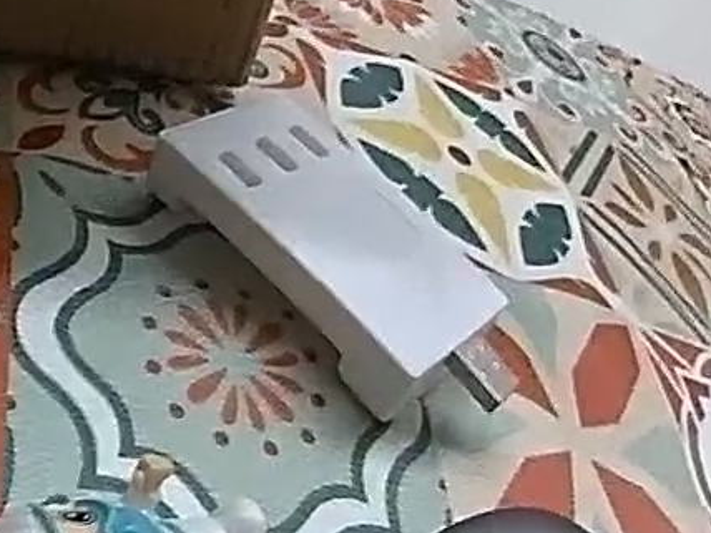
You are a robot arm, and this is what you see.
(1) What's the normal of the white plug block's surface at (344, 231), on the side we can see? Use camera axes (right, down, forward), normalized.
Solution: x=0.42, y=-0.72, z=-0.56
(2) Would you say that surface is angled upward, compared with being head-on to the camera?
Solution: Yes.
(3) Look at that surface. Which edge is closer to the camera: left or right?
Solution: Left.
